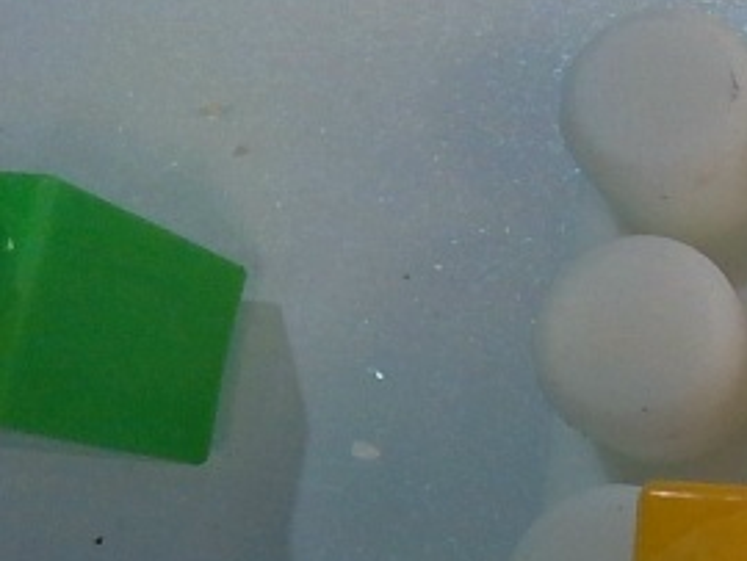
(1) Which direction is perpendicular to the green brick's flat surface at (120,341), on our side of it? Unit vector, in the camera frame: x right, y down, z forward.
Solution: [0.88, 0.09, -0.47]
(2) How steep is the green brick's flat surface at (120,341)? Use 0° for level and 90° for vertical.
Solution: 87 degrees
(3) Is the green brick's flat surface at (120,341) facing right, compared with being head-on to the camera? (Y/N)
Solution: Y
